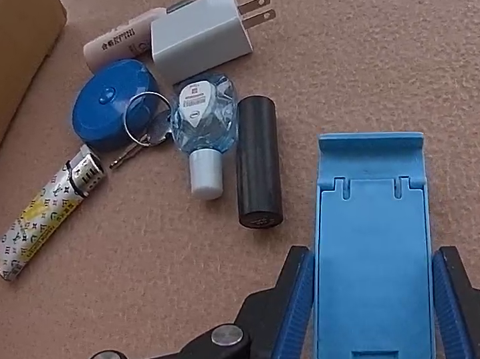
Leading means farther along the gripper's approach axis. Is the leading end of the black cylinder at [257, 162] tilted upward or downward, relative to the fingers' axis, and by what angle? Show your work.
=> Ends: upper [256, 95]; lower [259, 229]
Axis, lower to upper (right, down, forward): x=0.00, y=-0.89, z=0.46
Fingers: x=0.30, y=-0.32, z=0.90
Result: 45 deg up.
